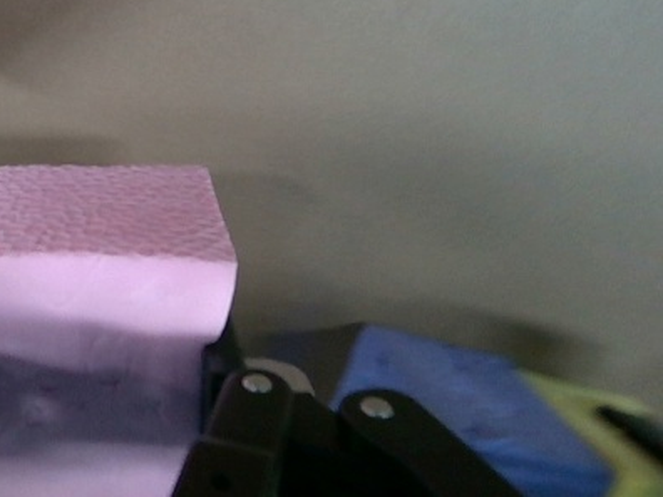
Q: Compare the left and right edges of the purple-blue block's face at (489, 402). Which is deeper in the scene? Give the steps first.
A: Normal (right, down, forward): x=0.36, y=-0.87, z=-0.34
Result: Right
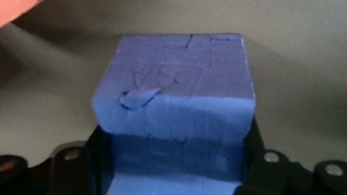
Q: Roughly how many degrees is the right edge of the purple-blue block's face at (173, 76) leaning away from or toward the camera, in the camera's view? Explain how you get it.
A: Normal (right, down, forward): x=-0.05, y=-0.82, z=-0.57
Result: Toward by 5°
